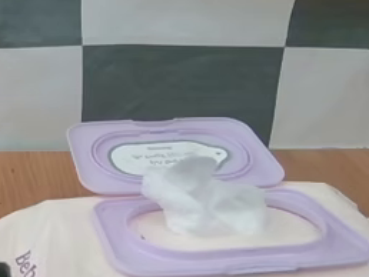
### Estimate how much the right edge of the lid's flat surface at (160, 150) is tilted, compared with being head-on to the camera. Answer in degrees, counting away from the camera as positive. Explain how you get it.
Normal (right, down, forward): x=0.09, y=-0.85, z=-0.52
Result: 7

